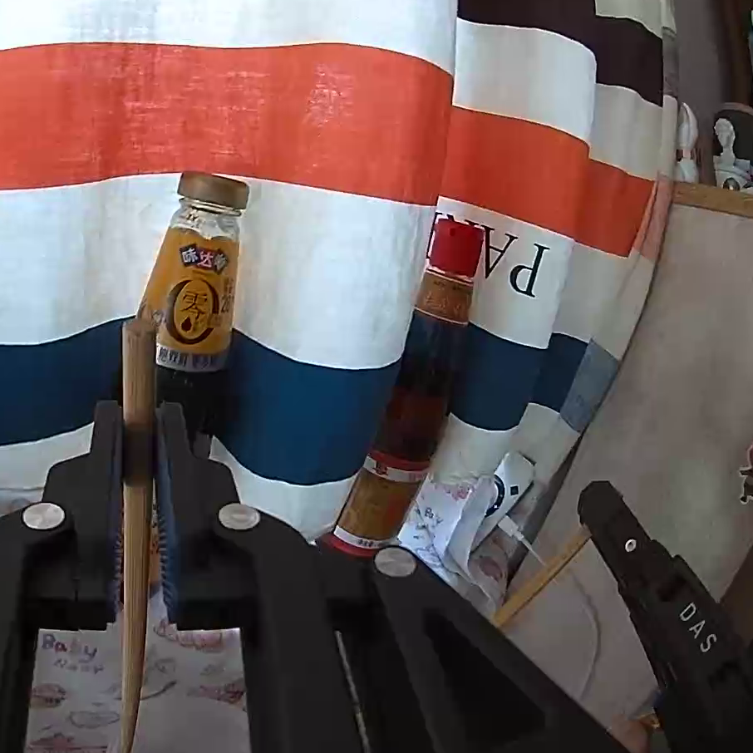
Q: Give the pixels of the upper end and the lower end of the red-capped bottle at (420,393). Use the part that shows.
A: (459,219) and (358,560)
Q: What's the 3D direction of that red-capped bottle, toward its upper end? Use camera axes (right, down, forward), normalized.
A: x=0.26, y=-0.95, z=-0.17
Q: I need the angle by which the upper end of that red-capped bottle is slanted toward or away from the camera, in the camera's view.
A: toward by 11°
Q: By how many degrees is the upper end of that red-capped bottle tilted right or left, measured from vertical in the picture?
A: right by 17°
